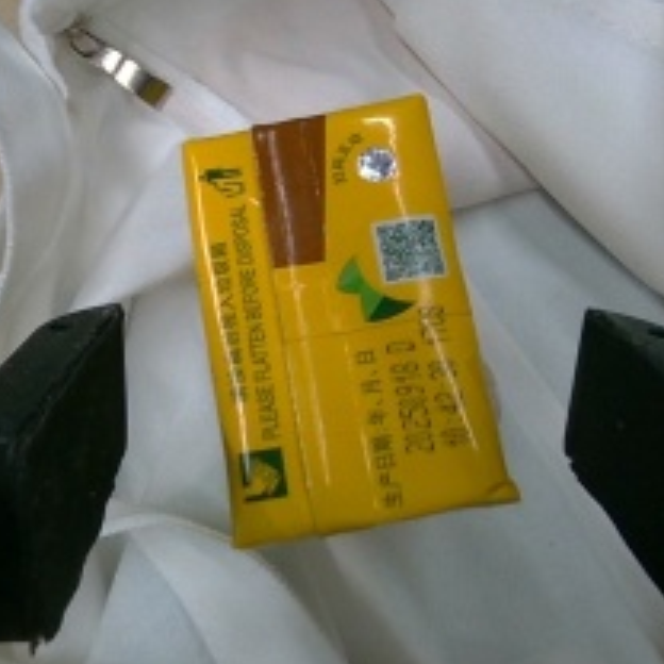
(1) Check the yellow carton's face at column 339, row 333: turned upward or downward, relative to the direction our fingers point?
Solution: Up.
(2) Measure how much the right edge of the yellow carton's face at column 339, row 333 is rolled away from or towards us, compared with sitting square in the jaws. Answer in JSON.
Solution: {"direction": "towards", "degrees": 6}
